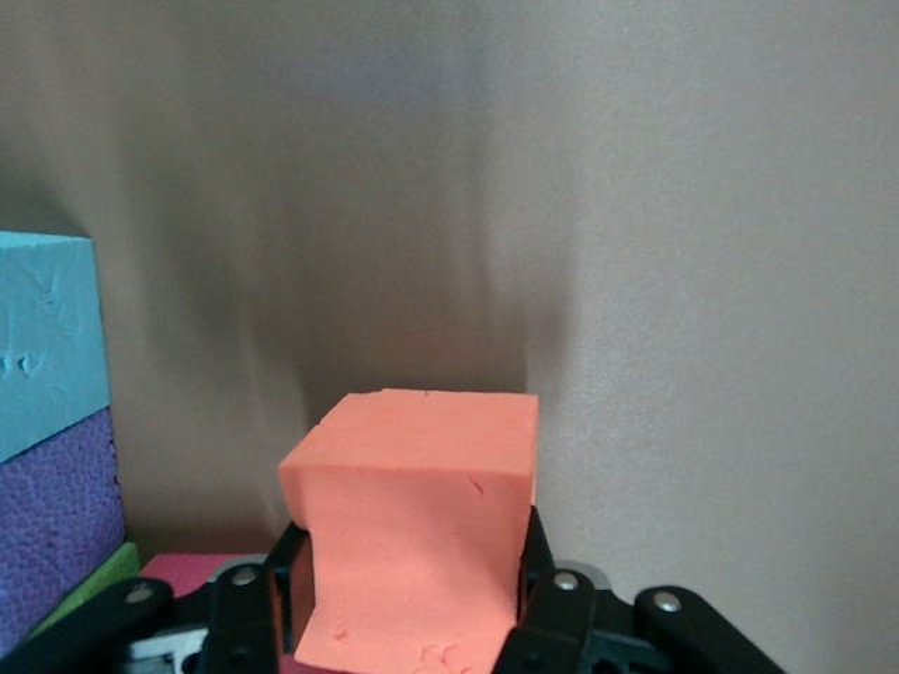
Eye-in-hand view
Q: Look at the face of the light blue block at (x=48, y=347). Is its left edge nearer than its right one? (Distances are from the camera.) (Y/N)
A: Y
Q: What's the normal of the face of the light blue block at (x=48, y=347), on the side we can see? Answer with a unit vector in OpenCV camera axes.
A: [1.00, 0.05, -0.07]
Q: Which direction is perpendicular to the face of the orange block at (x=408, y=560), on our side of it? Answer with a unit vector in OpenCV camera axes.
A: [-0.14, 0.21, -0.97]
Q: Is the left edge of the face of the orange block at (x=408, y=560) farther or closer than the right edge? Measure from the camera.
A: farther
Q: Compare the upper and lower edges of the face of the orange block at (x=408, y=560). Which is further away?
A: lower
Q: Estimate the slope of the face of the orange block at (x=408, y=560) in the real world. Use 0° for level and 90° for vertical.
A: 4 degrees
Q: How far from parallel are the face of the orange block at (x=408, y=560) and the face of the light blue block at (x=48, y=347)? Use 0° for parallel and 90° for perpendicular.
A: 86 degrees
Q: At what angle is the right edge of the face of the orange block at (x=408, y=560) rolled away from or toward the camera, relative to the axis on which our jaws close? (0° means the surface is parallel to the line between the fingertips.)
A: 8 degrees toward
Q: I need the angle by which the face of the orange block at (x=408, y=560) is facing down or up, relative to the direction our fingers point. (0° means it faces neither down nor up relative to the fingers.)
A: 8 degrees down
